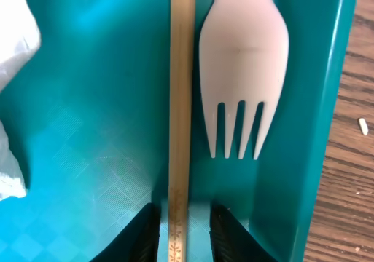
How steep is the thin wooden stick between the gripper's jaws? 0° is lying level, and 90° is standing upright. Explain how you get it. Ends: upper (183, 0); lower (177, 261)
Axis, lower to upper (right, down, forward): [0.03, -0.96, -0.28]
Up: [-0.04, 0.29, -0.96]
Result: 0°.
